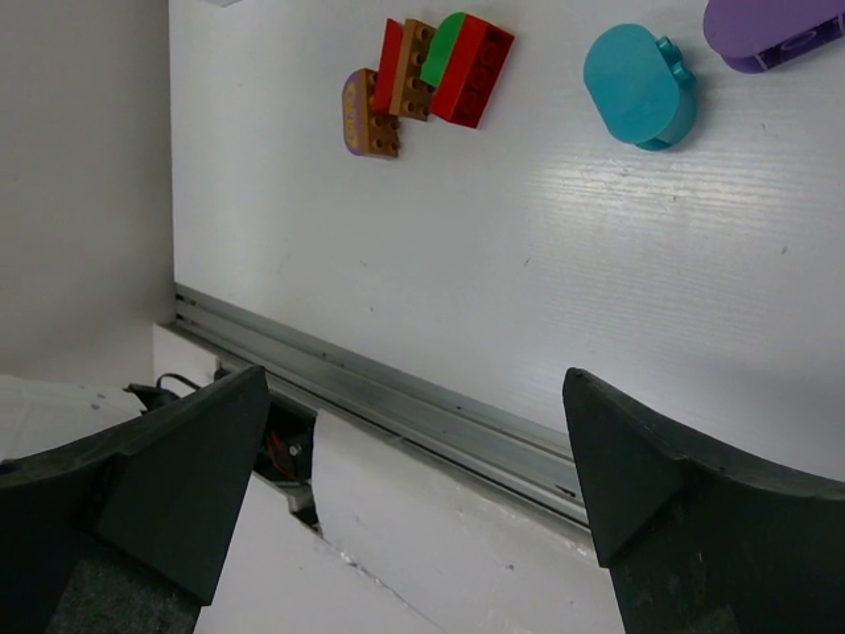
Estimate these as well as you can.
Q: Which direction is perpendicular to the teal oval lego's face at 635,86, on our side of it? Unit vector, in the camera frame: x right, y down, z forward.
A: [-0.67, 0.12, -0.73]
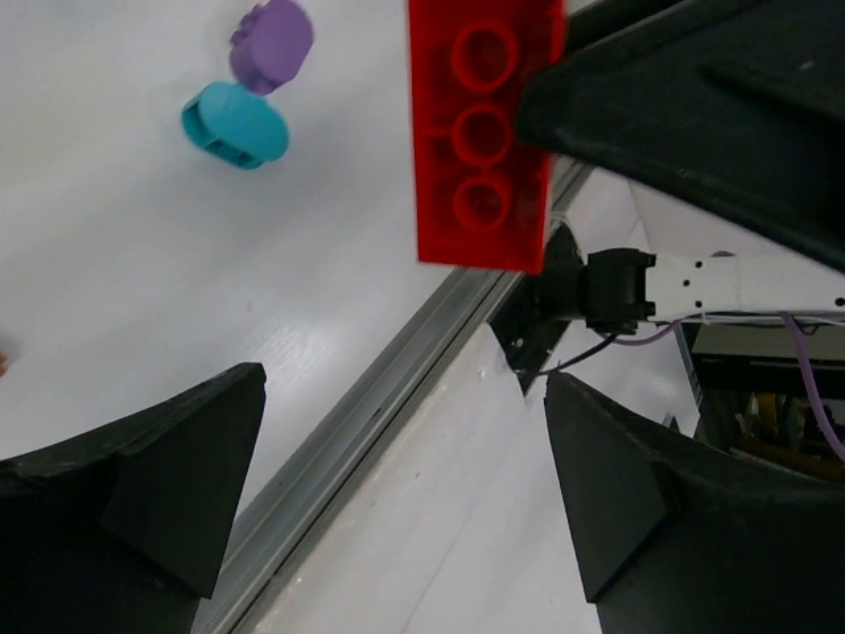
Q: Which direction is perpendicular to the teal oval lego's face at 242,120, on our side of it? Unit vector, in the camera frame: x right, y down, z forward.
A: [0.70, 0.01, -0.71]
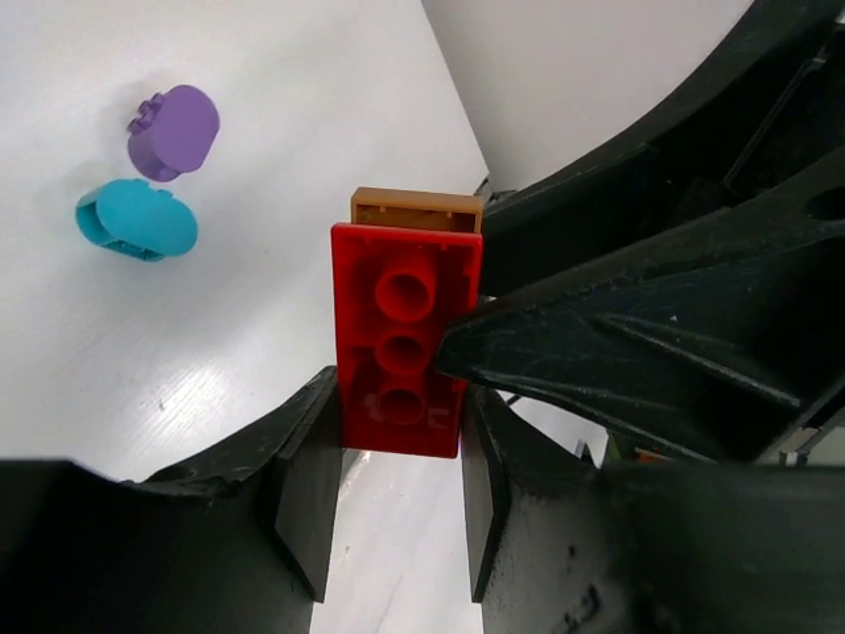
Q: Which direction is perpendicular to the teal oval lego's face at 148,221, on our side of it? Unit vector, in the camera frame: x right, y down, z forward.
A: [0.81, -0.05, -0.58]
